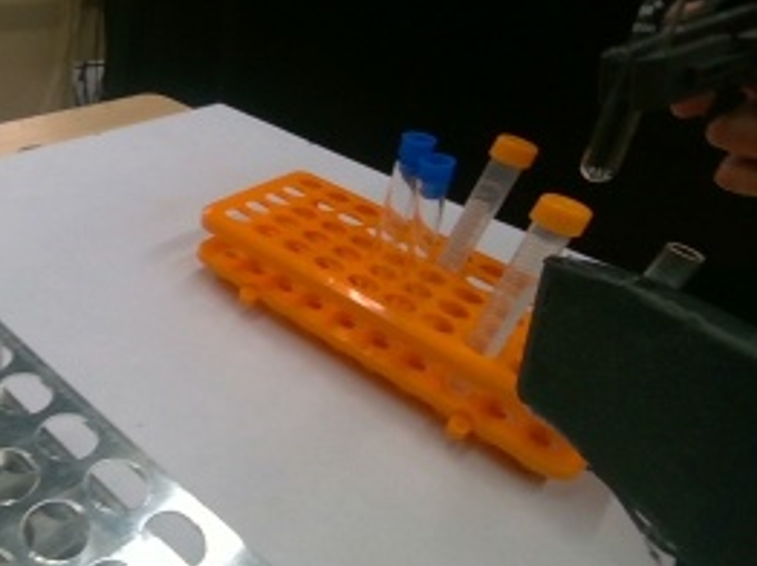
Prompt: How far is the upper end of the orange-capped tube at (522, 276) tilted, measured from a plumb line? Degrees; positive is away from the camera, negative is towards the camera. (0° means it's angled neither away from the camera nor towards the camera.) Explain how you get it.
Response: Ends: upper (567, 197); lower (479, 351)
Axis, lower to upper (right, down, forward): [0.33, -0.82, -0.47]
Up: [0.32, -0.82, -0.48]
Result: 0

